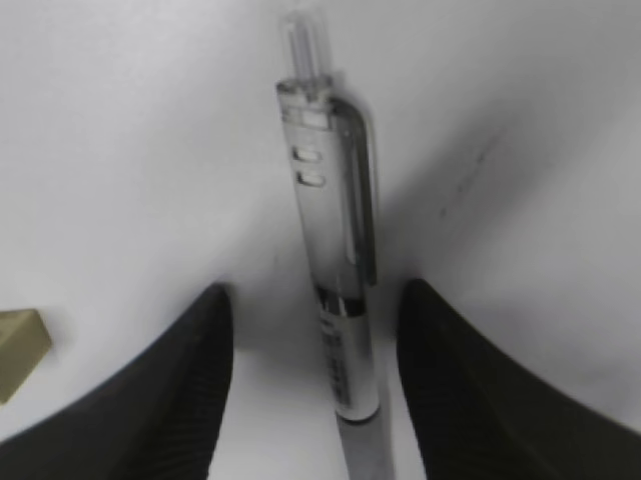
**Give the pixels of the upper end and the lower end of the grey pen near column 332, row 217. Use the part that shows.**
column 303, row 11 and column 361, row 421

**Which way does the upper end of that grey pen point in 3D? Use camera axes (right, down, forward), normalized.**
x=-0.14, y=-0.93, z=-0.35

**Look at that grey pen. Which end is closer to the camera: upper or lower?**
upper

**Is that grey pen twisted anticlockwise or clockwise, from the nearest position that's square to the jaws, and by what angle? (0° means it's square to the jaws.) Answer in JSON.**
{"direction": "anticlockwise", "degrees": 8}

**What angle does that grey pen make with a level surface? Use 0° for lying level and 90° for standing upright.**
9 degrees

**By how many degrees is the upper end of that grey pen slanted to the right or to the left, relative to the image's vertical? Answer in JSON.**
{"direction": "left", "degrees": 8}

